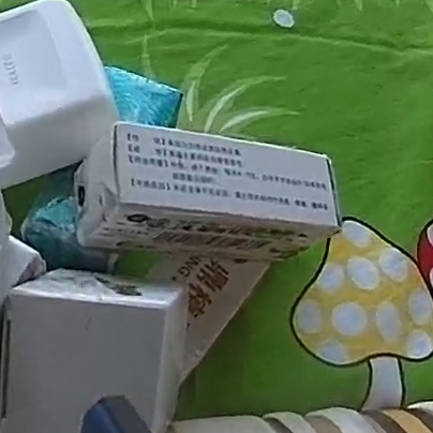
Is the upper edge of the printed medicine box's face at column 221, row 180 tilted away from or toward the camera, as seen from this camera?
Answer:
Away.
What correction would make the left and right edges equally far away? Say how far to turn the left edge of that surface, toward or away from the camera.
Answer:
Turn it away from the camera by 32°.
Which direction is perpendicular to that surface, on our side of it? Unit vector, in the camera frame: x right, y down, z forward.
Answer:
[0.49, -0.35, -0.80]
